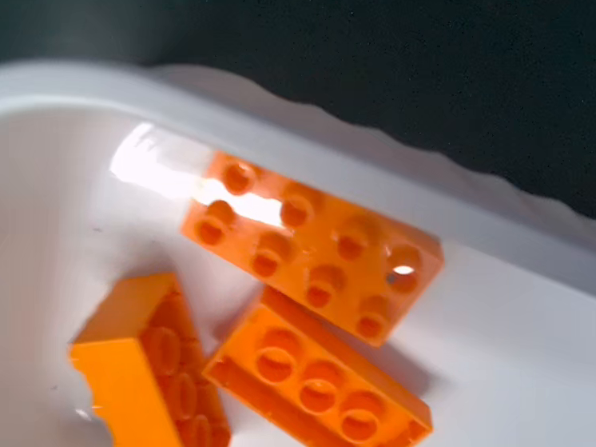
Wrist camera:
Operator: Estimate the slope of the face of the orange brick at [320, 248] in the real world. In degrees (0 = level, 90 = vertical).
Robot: 3 degrees
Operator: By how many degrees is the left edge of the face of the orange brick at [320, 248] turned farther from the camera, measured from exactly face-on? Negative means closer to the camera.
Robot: 6
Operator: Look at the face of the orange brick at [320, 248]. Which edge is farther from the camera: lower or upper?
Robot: lower
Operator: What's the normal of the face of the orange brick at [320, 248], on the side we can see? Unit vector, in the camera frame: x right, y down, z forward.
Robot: x=-0.13, y=0.38, z=-0.92
